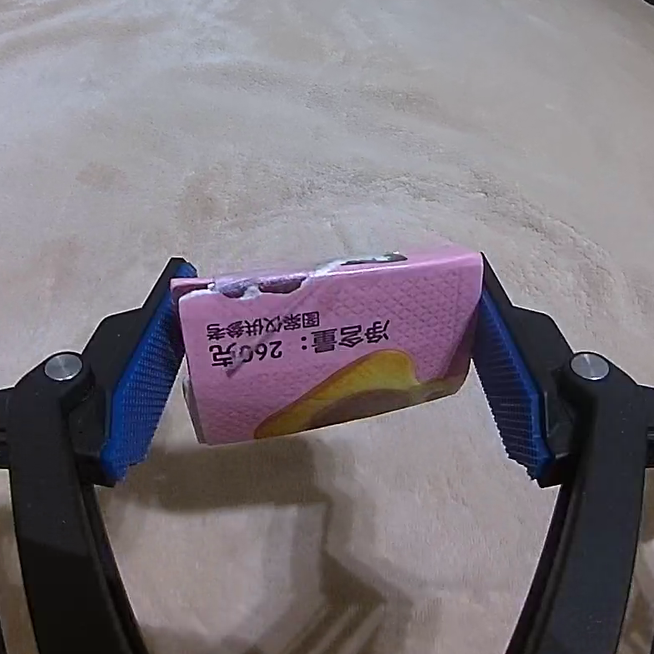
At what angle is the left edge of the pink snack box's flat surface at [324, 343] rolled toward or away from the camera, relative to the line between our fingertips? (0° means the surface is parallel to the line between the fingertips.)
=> 13° toward
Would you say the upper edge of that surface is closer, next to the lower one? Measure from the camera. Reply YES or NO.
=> YES
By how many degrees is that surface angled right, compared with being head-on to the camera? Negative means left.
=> 16
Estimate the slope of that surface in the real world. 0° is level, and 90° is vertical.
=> 59°
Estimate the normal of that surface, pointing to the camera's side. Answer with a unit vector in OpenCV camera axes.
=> x=0.23, y=0.50, z=-0.83
